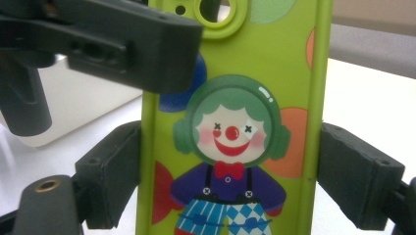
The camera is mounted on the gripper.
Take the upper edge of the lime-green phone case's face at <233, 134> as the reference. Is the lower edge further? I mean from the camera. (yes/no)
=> yes
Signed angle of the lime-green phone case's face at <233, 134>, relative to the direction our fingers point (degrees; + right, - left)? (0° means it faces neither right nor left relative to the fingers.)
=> -2
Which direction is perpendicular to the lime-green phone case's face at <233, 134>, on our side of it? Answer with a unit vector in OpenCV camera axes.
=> [-0.03, 0.07, -1.00]
